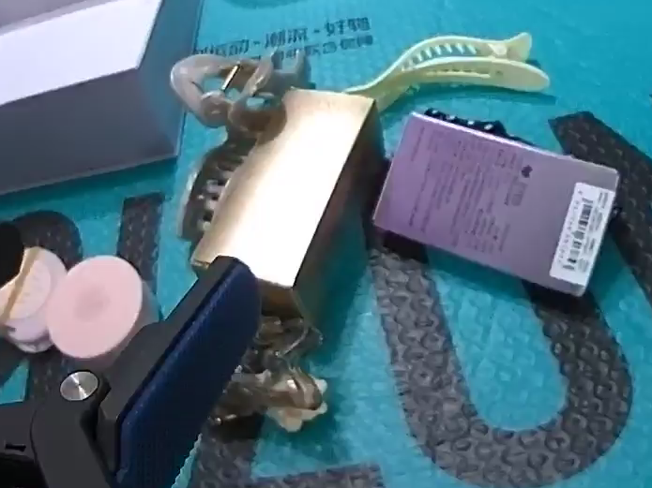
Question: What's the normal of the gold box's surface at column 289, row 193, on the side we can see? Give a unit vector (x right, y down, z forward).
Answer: [-0.21, -0.55, -0.81]

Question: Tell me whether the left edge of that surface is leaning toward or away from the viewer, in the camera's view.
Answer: Away from the viewer

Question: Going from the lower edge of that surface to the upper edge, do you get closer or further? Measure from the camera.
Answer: Further

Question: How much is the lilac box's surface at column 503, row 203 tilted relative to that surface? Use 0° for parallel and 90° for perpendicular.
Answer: 33°

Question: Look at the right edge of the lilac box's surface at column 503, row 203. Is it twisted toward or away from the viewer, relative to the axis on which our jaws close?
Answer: Toward the viewer

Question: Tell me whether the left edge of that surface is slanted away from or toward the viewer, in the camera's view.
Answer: Away from the viewer

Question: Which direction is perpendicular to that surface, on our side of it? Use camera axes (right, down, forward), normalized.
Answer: [-0.48, -0.06, -0.88]

